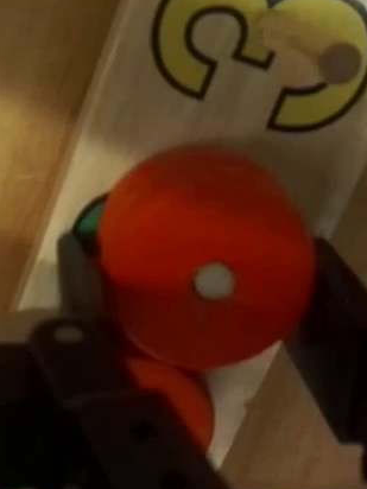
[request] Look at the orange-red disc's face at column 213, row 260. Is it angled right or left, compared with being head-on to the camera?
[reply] right
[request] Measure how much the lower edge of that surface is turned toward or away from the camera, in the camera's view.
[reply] 23 degrees away
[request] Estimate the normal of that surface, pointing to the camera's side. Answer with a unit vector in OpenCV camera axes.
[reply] [0.12, 0.37, -0.92]
